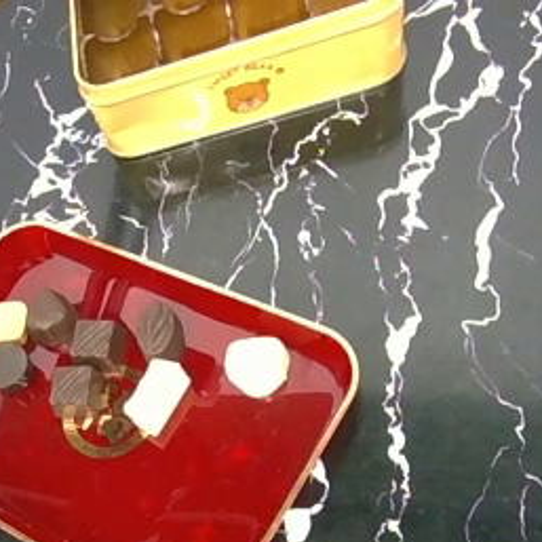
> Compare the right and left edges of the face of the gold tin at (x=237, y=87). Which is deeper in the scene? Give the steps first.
Normal (right, down, forward): [0.15, 0.83, -0.54]
Result: the right edge
